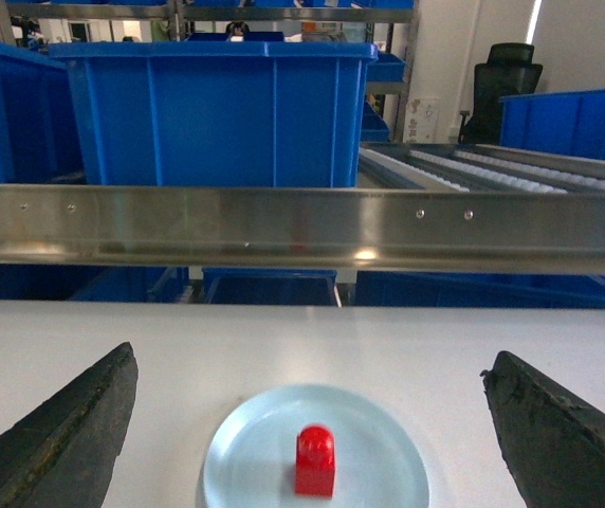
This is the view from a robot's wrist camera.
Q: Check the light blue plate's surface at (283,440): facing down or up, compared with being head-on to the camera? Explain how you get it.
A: Normal (right, down, forward): [0.03, -0.88, -0.48]
Result: Up
